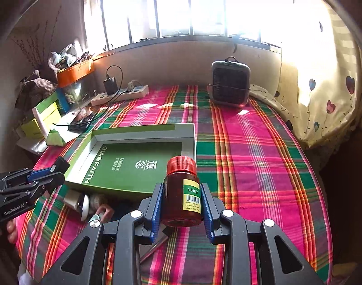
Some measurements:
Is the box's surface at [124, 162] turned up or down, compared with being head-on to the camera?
up

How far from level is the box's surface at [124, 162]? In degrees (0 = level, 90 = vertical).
1°

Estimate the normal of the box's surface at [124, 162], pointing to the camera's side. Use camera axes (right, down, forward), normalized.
(-0.06, -0.75, -0.66)

